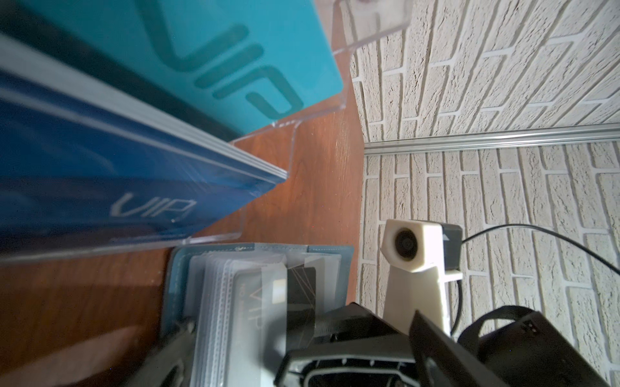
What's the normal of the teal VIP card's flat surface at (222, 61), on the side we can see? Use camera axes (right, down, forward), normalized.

x=0.22, y=0.95, z=-0.22

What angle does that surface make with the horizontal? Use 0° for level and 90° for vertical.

73 degrees.

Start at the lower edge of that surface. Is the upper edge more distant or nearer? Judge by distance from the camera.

Nearer.

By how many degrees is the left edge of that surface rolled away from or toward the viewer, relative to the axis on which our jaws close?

12 degrees toward the viewer.

